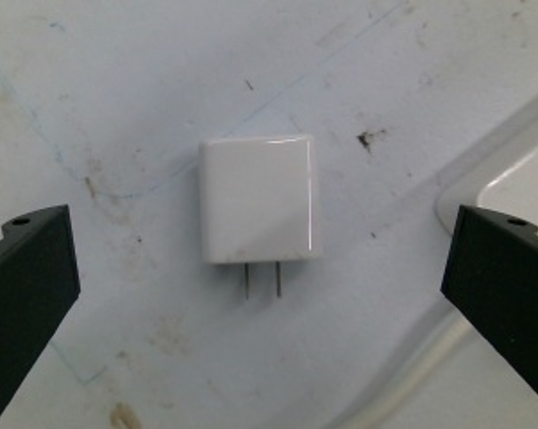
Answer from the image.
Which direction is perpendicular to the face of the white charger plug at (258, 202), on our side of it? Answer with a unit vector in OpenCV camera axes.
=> [0.08, -0.08, -0.99]
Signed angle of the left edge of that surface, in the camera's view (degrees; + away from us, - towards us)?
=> -3
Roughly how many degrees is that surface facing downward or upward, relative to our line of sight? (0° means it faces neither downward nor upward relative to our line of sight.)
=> 6 degrees up
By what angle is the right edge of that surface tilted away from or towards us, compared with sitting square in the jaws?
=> 2 degrees towards
